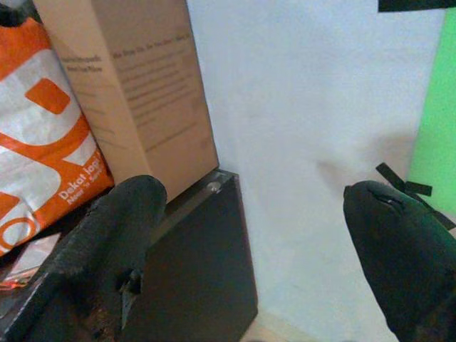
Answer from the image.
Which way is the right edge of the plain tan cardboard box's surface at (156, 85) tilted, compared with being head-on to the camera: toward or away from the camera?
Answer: away
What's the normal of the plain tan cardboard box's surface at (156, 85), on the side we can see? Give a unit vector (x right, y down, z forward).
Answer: x=0.77, y=0.23, z=-0.60
